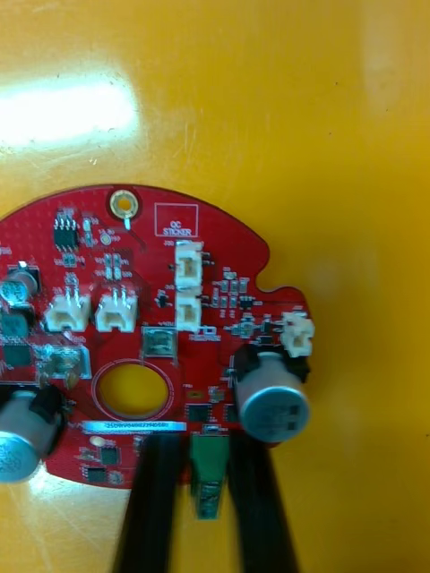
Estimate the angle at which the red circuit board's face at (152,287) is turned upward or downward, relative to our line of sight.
16° downward
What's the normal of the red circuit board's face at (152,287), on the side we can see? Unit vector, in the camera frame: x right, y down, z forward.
x=0.09, y=0.26, z=-0.96
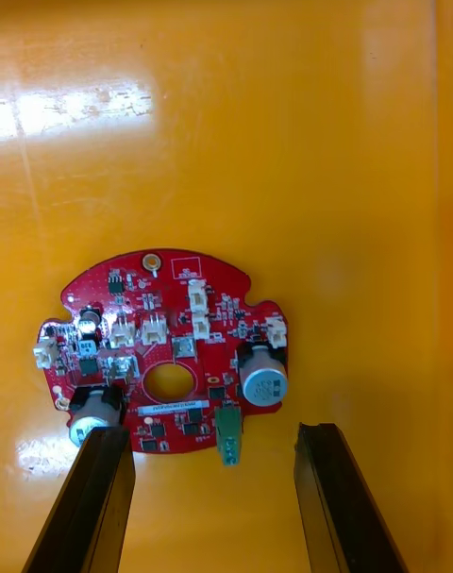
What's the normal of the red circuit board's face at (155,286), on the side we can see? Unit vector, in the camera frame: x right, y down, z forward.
x=0.09, y=0.42, z=-0.90
